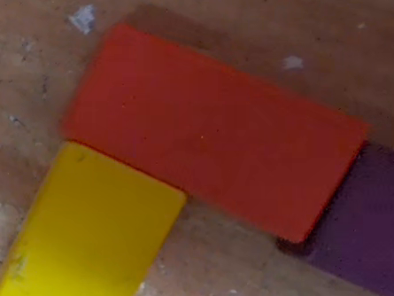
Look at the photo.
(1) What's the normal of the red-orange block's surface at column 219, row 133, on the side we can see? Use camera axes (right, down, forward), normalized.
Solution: [0.31, 0.02, -0.95]
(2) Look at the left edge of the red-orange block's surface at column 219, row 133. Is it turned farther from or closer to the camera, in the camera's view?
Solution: Closer to the camera
